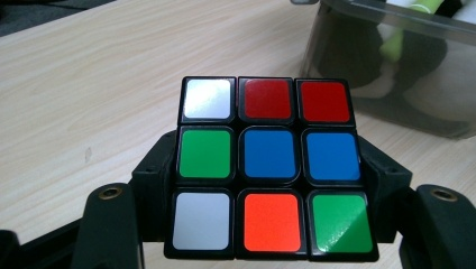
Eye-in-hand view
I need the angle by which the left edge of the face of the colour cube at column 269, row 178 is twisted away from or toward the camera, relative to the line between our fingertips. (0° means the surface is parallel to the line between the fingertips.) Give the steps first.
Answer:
Normal (right, down, forward): x=-0.02, y=-0.41, z=-0.91
Line between the fingertips: x=1.00, y=0.00, z=0.00
Result: 1 degree away from the camera
